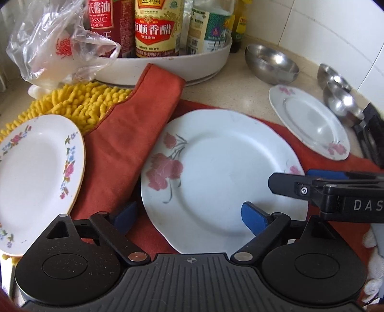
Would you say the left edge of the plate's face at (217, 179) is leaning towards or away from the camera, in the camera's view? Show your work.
Normal (right, down, forward): x=0.12, y=-0.54, z=-0.83
Result: towards
